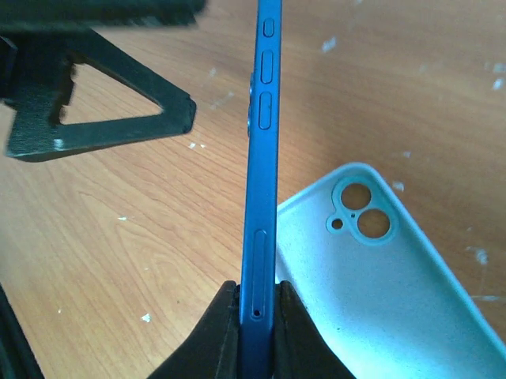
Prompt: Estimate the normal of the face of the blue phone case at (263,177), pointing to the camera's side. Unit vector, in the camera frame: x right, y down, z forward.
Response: (0.00, -0.31, -0.95)

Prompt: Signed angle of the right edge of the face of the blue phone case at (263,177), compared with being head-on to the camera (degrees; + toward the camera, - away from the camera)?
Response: -2

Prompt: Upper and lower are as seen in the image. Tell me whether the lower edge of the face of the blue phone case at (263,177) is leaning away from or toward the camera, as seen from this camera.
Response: toward

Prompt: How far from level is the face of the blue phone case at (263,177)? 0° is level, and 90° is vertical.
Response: 26 degrees

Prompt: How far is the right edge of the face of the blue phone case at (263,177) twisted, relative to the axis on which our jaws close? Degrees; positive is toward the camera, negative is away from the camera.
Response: -1

